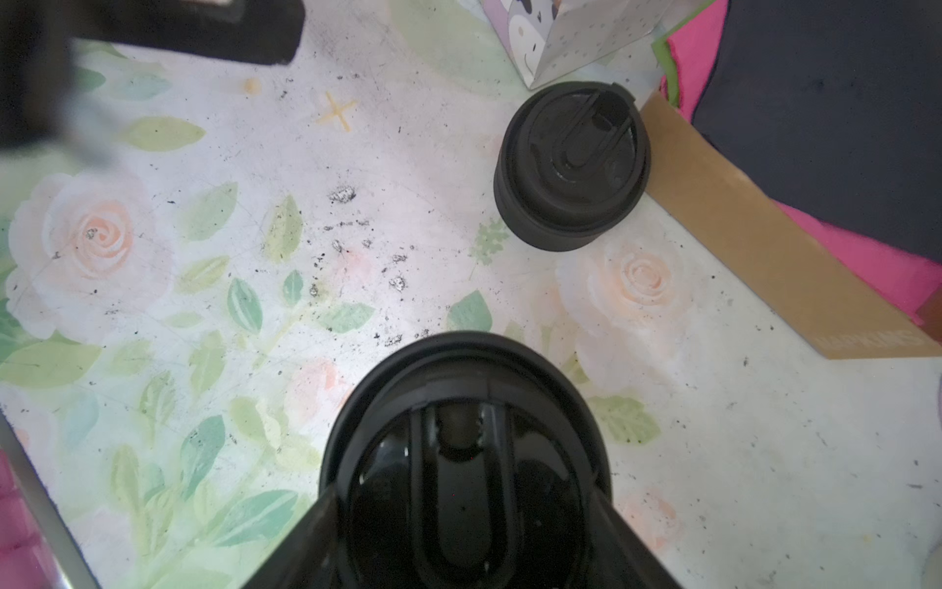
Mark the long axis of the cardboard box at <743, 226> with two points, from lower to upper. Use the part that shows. <884, 374> and <635, 113>
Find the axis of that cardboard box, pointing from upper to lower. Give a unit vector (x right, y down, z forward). [0.73, 0.69, 0.01]
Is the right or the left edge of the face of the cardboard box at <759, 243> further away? left
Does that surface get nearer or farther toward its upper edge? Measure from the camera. nearer
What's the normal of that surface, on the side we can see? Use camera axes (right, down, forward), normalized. [-0.67, 0.72, -0.18]
